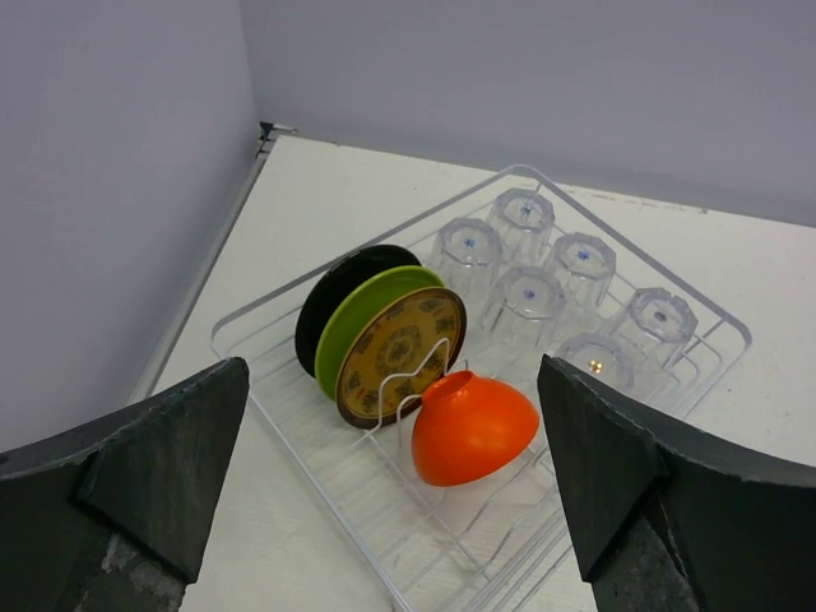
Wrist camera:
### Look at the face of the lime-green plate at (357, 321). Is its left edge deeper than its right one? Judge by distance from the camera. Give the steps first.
Normal (right, down, forward): [0.60, 0.31, -0.74]
Result: No.

